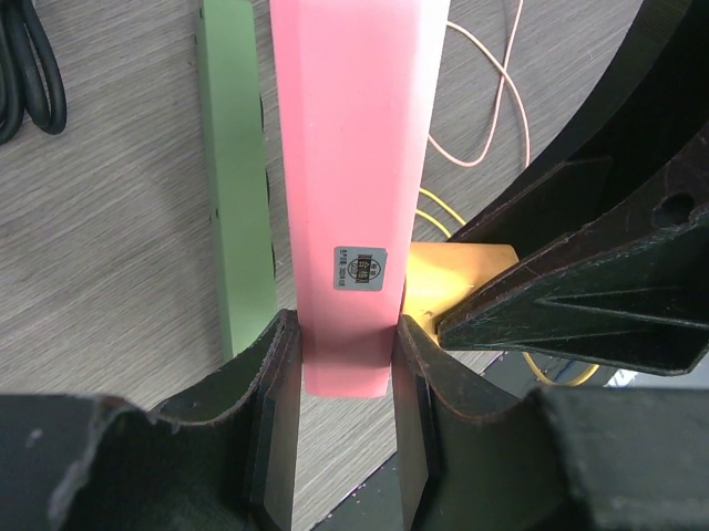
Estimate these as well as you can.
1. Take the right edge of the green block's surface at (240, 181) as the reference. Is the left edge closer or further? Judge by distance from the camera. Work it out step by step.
Normal (right, down, forward): [0.42, 0.01, -0.91]
Result: Closer.
